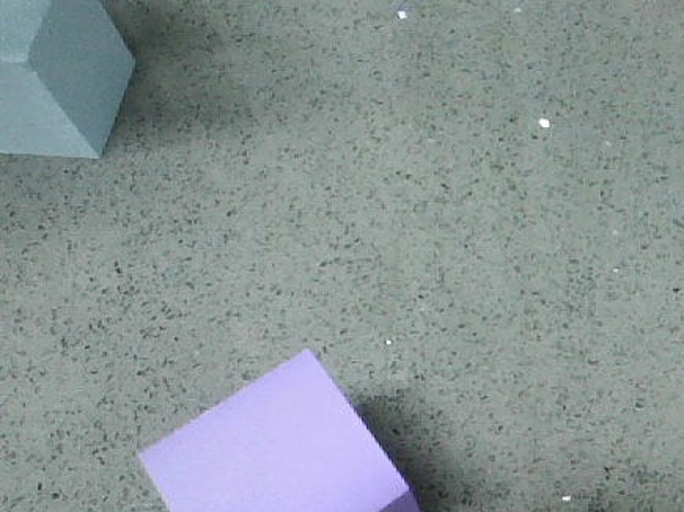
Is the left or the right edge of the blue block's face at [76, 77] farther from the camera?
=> Right
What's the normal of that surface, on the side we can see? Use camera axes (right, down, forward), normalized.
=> [0.95, 0.08, -0.29]
